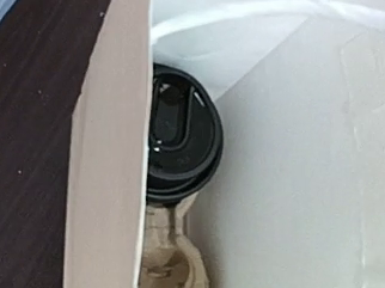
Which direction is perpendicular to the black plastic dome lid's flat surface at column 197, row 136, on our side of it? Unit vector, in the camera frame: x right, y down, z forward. [0.31, -0.15, -0.94]
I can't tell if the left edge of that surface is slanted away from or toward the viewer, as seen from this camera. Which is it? toward
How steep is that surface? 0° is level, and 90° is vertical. 27°
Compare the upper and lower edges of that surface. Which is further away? upper
